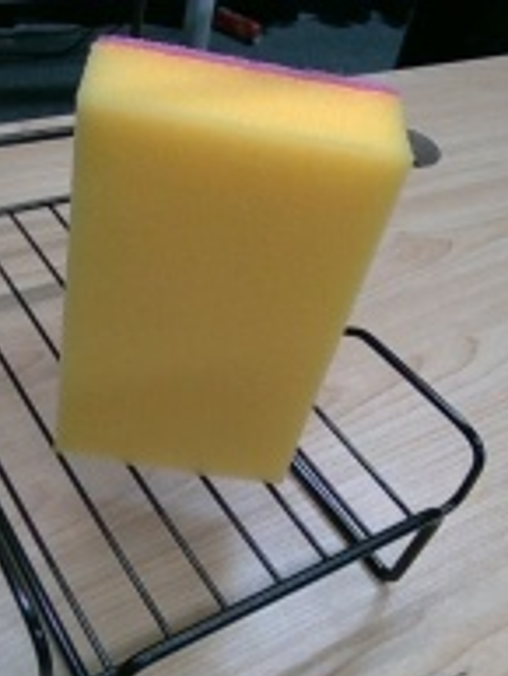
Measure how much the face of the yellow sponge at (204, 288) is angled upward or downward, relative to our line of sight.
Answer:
36 deg down
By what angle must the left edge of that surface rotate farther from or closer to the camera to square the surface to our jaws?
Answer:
Turn it 2 deg closer to the camera
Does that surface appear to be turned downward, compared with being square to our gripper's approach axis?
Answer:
Yes
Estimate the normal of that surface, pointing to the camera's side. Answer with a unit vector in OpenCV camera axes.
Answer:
[0.06, 0.64, -0.77]
